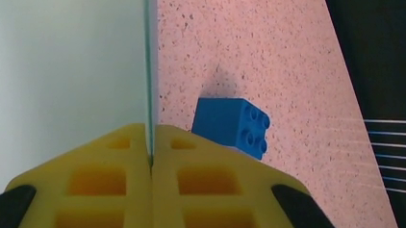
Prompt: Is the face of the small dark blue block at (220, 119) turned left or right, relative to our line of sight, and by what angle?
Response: 37 degrees left.

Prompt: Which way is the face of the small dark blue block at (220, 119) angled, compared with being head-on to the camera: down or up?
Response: Up.

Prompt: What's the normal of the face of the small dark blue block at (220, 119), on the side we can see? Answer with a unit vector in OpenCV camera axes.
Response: x=-0.60, y=-0.32, z=-0.73

